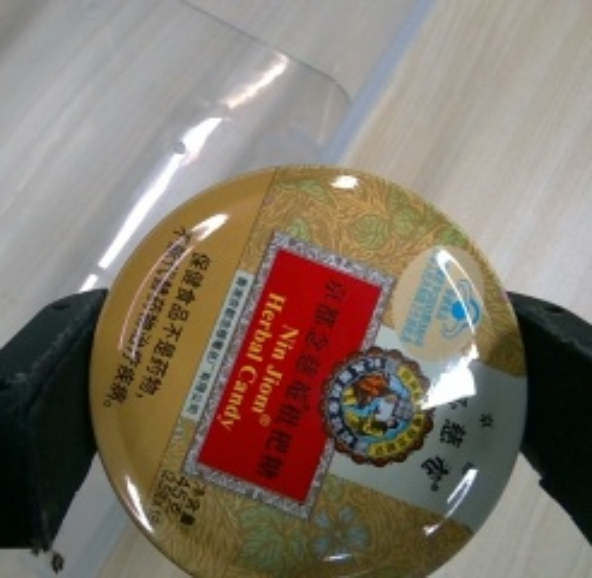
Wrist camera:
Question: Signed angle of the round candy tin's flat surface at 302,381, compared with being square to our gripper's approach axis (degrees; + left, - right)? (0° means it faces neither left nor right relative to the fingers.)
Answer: 0

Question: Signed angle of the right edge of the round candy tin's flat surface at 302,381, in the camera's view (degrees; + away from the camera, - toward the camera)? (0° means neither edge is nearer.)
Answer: 5

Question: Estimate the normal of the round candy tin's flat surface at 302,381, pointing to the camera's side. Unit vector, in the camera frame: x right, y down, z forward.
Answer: (0.08, -0.08, -0.99)

